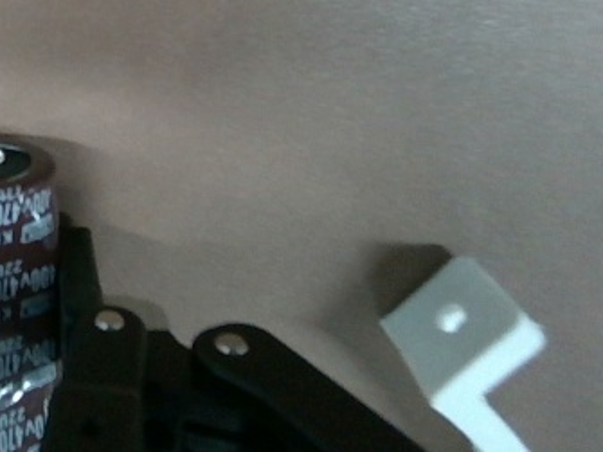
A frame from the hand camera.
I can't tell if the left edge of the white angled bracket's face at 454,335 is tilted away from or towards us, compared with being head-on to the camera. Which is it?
away
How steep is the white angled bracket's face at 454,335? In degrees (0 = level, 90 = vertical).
89°
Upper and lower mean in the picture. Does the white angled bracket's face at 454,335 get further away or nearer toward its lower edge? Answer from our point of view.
nearer
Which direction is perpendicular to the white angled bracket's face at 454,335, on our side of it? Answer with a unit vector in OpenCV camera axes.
[-0.65, -0.56, -0.52]
